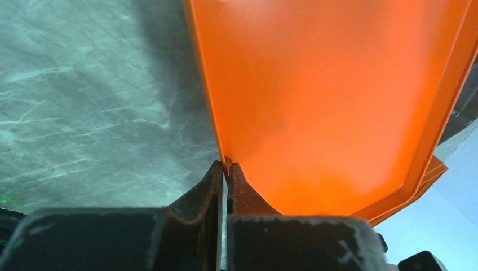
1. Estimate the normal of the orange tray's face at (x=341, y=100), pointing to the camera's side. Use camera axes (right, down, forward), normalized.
x=0.34, y=0.55, z=-0.77
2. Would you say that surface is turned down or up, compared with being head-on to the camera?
Down
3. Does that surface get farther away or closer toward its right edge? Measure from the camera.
Farther away
